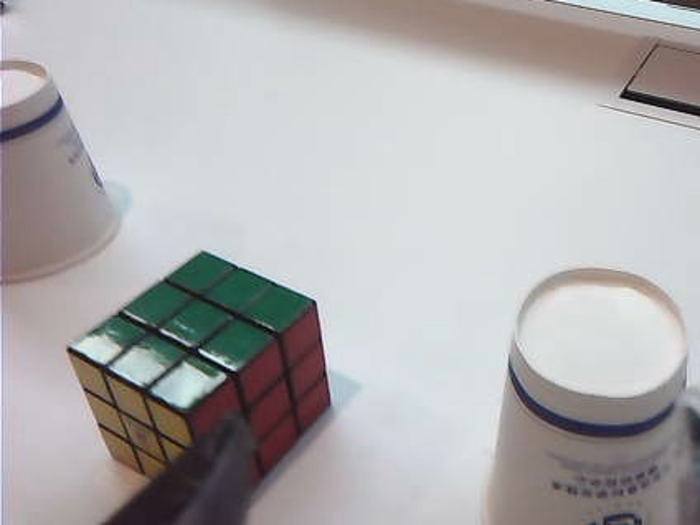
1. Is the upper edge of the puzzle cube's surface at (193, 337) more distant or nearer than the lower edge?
More distant
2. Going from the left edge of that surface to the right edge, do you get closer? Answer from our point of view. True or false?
True
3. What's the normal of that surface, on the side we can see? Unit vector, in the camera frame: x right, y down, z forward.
(-0.11, -0.74, -0.67)
